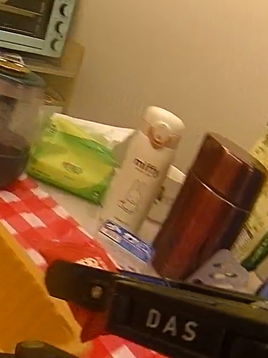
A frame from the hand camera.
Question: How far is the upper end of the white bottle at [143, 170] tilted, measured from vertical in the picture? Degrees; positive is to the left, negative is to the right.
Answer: -26

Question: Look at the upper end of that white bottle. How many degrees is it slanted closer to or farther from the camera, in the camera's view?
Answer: 18 degrees closer to the camera

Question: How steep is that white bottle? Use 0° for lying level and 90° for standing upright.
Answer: 88 degrees

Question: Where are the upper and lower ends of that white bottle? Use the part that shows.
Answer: [169, 111] and [113, 228]

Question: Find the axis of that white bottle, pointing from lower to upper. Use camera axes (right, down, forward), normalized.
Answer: x=0.45, y=-0.83, z=-0.32

